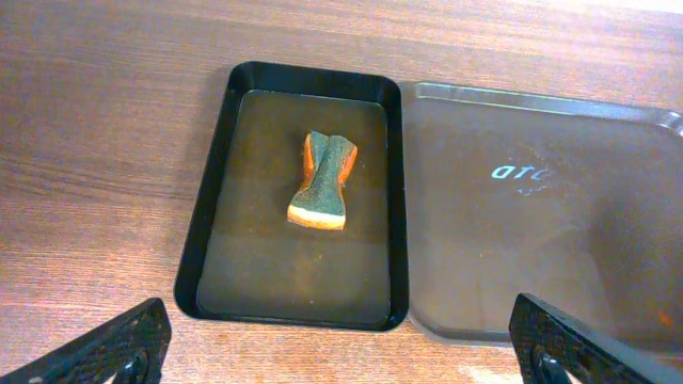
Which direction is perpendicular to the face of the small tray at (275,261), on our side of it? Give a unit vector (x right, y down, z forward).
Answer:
(0.12, -0.45, -0.89)
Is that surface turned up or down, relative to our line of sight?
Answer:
up
